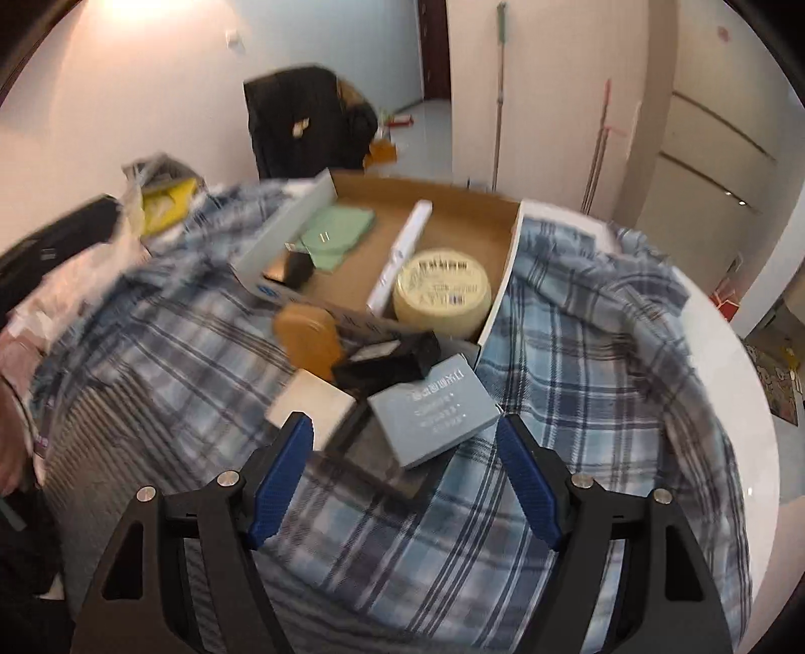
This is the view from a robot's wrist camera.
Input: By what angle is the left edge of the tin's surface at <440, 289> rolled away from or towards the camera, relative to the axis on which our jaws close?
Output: 5° away from the camera
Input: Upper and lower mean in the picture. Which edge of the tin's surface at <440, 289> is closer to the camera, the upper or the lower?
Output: The lower edge
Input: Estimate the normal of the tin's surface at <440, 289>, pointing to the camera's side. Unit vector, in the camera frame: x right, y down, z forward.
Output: x=-0.08, y=-0.58, z=-0.81
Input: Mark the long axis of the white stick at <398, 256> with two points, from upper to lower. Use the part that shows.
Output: <427, 200> and <371, 313>
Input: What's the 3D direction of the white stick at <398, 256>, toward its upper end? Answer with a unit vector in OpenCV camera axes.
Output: x=0.32, y=-0.80, z=0.50
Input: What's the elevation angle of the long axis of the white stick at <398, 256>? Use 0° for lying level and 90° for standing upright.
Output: 4°
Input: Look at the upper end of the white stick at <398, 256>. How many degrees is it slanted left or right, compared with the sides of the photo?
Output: 26° right
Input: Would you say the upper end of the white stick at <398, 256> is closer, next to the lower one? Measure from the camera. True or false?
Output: False
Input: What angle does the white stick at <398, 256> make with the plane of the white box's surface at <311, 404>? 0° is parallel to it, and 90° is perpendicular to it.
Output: 3°
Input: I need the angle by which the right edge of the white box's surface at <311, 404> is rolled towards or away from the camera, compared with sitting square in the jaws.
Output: 5° towards the camera
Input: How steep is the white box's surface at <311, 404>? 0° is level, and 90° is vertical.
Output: 1°
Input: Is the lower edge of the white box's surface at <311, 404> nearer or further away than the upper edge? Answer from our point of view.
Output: Nearer
